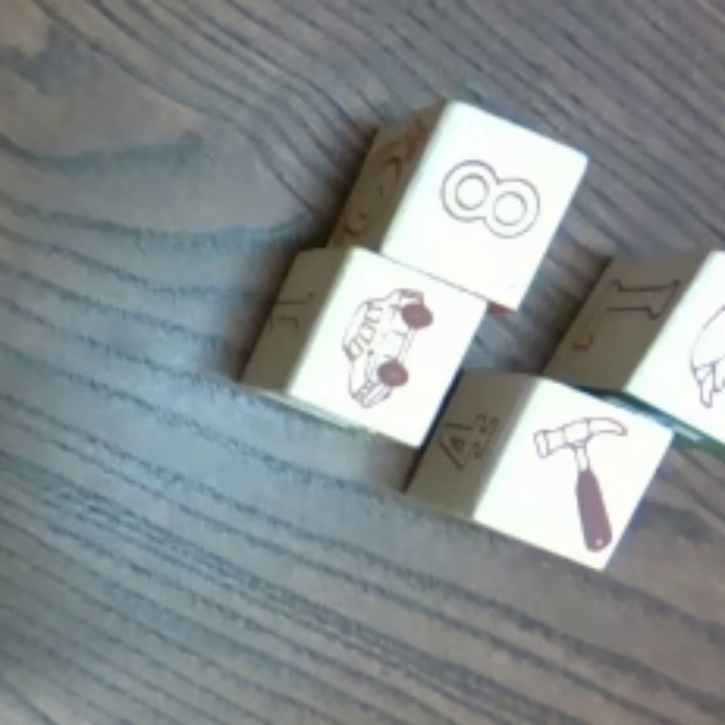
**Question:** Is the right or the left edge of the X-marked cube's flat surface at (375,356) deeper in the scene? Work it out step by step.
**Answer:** Normal (right, down, forward): [0.41, 0.05, -0.91]
Result: The right edge

